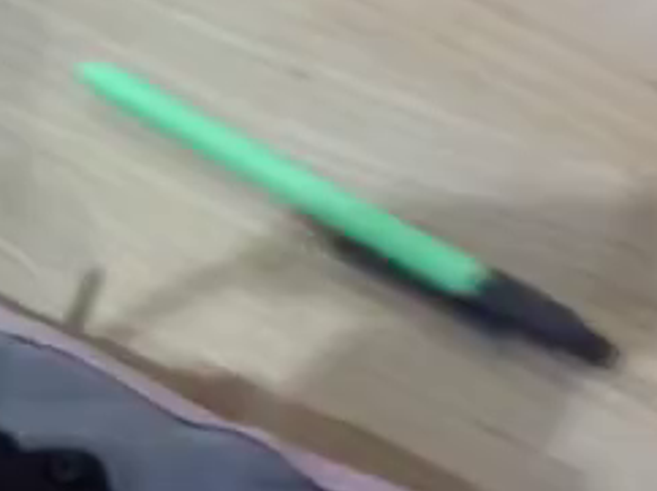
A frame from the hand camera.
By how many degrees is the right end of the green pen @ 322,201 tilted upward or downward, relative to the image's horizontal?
30° down
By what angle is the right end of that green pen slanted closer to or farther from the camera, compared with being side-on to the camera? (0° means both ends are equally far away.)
3° closer
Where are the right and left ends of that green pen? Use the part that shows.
609,364 and 82,65
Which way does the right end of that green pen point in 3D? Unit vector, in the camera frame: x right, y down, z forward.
[0.83, 0.55, -0.02]
